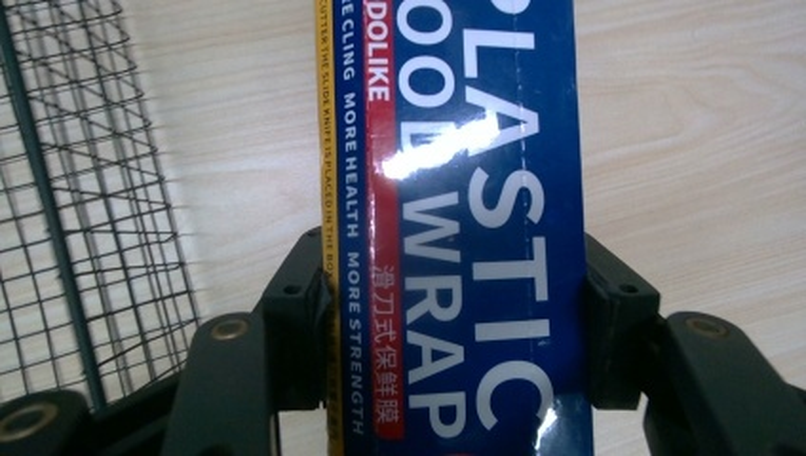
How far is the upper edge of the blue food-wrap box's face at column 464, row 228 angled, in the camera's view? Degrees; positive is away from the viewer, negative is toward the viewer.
4
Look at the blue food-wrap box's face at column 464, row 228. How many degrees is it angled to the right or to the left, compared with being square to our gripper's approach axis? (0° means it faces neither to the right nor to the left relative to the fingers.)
8 deg to the right.
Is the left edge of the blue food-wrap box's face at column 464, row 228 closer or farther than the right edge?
Closer.
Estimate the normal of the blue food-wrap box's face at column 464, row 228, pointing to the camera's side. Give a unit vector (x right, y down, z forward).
x=0.12, y=-0.07, z=-0.99
